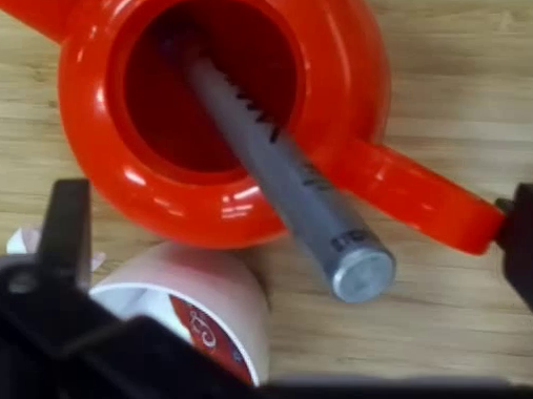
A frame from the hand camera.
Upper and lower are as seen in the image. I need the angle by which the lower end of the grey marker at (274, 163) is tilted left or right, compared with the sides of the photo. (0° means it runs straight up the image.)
Right by 39°
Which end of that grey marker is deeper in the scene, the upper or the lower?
Upper
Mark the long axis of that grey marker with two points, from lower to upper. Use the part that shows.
(380, 293) and (175, 39)
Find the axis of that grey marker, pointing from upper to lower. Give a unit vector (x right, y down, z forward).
[0.38, 0.53, -0.76]
